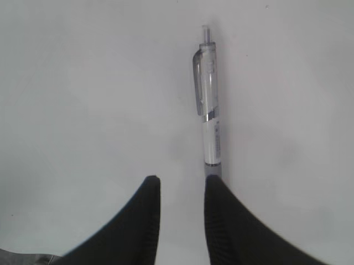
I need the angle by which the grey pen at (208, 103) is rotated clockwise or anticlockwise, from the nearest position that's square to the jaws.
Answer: 6° anticlockwise
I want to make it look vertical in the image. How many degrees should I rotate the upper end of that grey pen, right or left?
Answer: turn it 5° right
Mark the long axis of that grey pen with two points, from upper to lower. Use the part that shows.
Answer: (202, 26) and (214, 177)
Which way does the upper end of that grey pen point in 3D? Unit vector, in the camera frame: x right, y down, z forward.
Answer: x=-0.10, y=-0.97, z=-0.20
